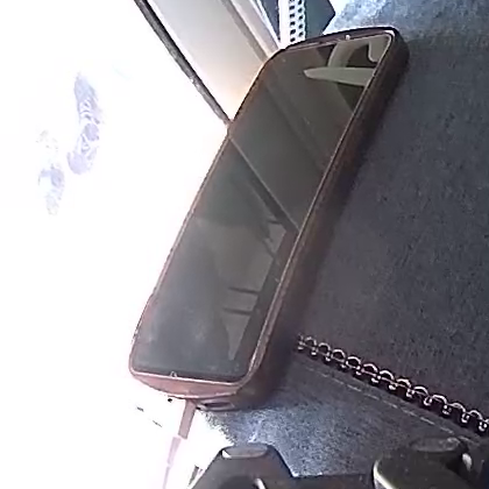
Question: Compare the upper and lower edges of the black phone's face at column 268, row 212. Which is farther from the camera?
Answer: Upper

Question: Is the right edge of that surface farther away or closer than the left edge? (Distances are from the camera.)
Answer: Closer

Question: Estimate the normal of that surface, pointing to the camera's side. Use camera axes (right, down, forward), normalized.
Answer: [-0.56, -0.59, -0.58]

